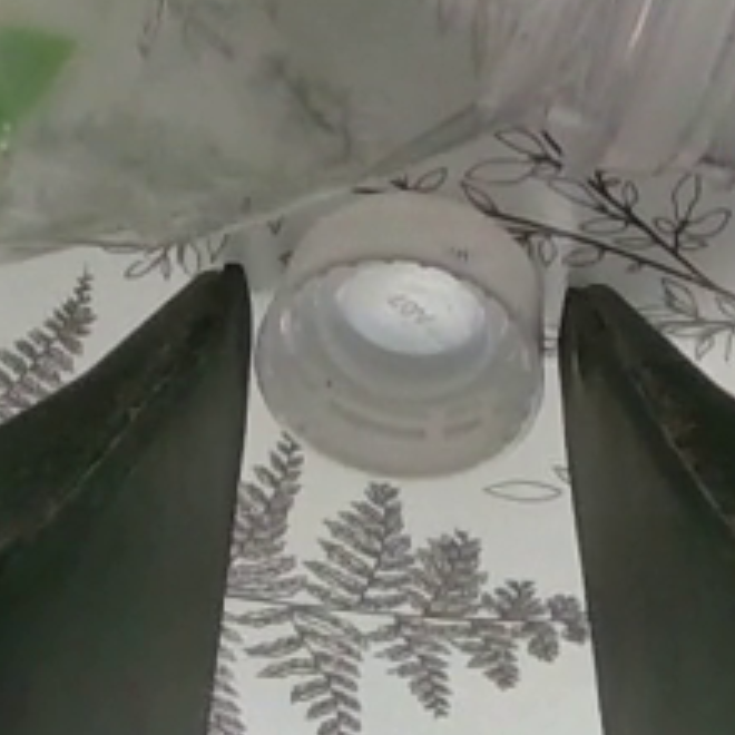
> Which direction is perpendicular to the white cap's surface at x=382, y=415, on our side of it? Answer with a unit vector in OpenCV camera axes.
(-0.06, 0.53, -0.85)
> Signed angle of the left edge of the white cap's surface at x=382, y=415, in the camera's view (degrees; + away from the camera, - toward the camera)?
3
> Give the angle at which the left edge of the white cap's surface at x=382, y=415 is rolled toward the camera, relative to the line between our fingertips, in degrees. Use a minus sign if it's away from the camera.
-1
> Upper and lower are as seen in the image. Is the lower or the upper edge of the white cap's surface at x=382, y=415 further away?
lower
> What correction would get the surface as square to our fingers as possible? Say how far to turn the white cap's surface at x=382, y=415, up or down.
turn it down by 28°
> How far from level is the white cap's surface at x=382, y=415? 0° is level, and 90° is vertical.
10°
